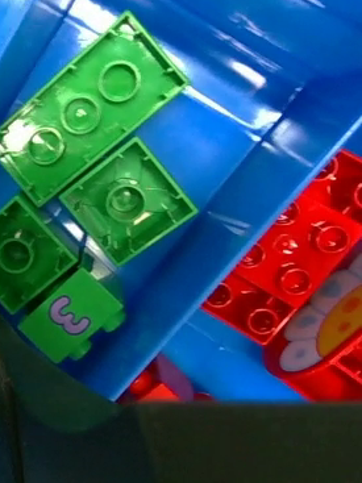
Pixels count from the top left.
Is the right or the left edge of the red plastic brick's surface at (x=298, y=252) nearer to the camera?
the left edge

